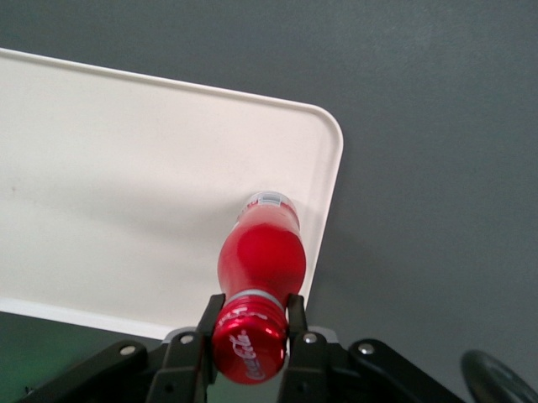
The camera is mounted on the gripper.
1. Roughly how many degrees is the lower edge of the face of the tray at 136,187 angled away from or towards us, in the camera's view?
13 deg away from us
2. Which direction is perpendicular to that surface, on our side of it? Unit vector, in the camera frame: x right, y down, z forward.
x=-0.03, y=0.24, z=-0.97
